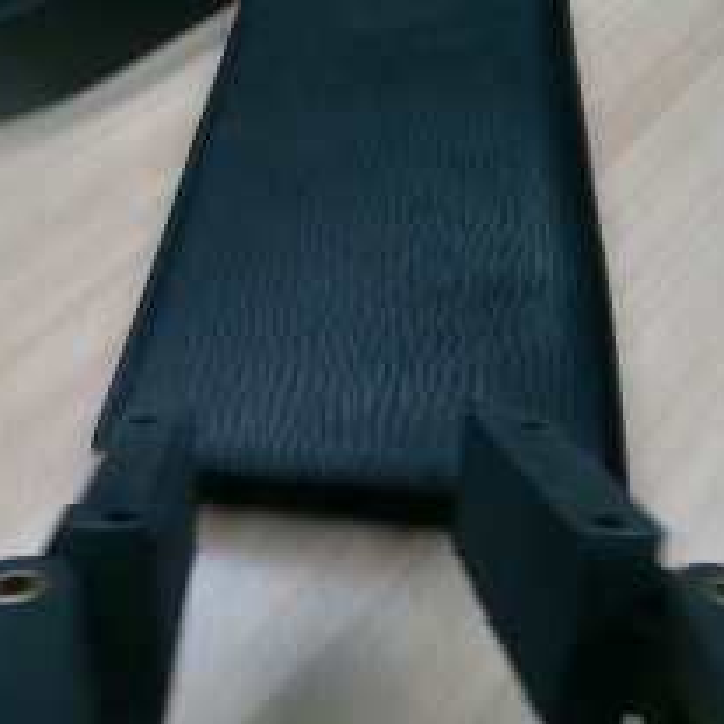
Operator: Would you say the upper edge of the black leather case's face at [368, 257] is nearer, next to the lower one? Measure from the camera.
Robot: no
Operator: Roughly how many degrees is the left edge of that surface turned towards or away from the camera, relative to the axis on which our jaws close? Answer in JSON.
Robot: {"direction": "away", "degrees": 5}
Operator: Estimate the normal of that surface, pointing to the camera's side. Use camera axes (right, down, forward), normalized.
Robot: x=0.03, y=-0.61, z=-0.79
